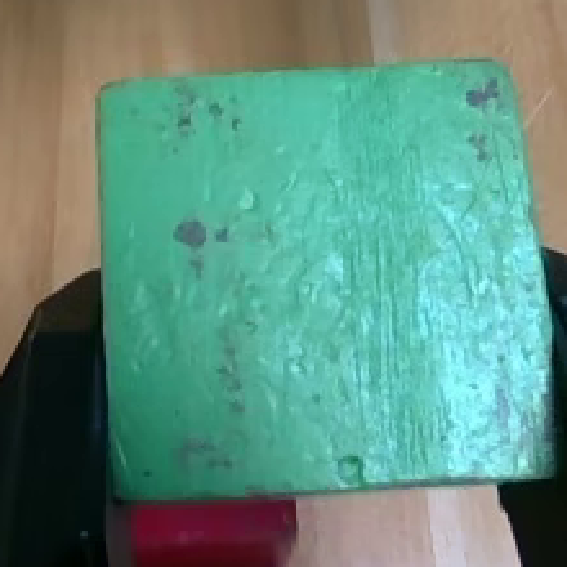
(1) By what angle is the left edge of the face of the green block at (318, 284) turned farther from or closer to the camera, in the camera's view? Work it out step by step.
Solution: Normal (right, down, forward): x=0.07, y=-0.24, z=-0.97
Result: Closer by 6°.
